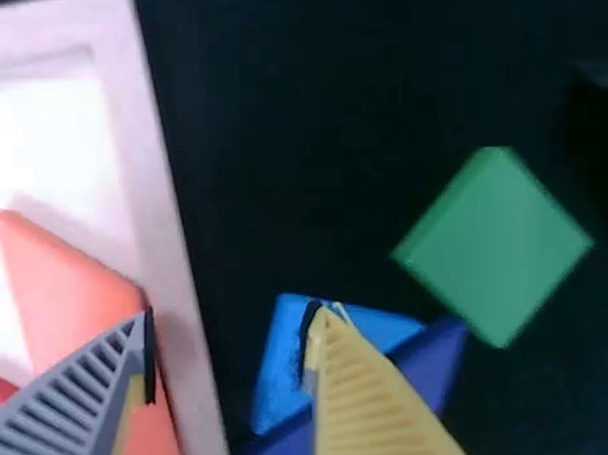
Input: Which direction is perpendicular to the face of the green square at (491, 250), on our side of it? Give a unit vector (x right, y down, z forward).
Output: (0.31, 0.15, -0.94)
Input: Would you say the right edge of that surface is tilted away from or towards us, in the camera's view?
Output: Away.
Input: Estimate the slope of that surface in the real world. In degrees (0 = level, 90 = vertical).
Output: 2°.
